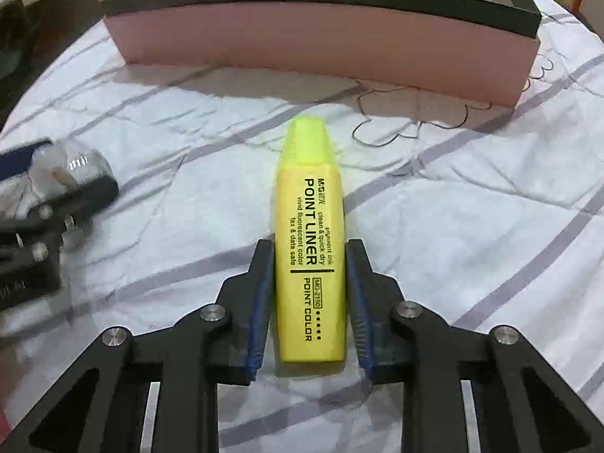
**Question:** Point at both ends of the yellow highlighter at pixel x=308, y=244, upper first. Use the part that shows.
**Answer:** x=303, y=116 and x=313, y=371

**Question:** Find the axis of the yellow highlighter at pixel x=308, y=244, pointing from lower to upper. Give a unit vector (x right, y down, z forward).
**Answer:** (-0.03, -0.95, 0.32)

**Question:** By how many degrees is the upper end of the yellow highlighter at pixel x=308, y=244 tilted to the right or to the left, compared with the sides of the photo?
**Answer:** 2° to the left.

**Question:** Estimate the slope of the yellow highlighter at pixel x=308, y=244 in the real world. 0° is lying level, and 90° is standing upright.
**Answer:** 7°.

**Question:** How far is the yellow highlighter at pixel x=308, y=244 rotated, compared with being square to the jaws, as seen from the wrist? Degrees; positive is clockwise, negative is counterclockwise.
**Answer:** -3

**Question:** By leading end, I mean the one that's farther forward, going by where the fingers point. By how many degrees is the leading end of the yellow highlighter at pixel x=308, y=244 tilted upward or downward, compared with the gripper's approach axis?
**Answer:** 46° upward.

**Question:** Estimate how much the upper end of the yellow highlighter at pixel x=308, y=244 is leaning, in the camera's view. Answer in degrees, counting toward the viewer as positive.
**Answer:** -18

